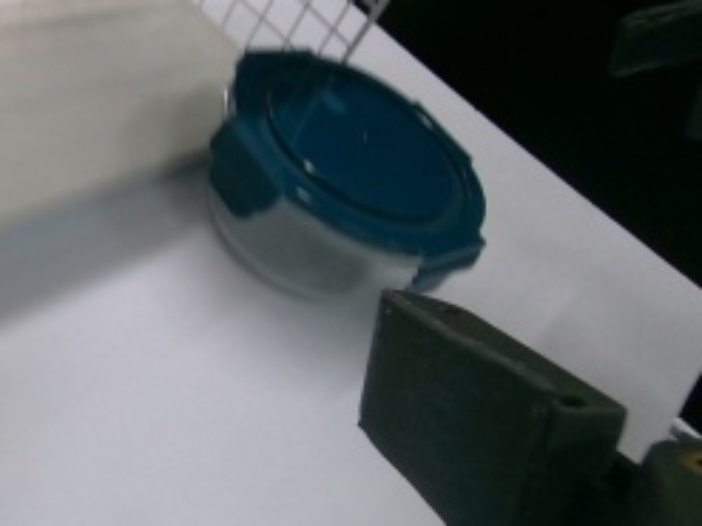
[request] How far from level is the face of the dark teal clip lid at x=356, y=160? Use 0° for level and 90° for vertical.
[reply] 1 degree
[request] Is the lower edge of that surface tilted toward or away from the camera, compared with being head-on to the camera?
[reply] Toward
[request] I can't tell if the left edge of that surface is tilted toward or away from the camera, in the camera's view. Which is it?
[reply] Toward
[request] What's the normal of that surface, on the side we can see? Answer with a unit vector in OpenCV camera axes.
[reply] x=0.56, y=-0.60, z=-0.58
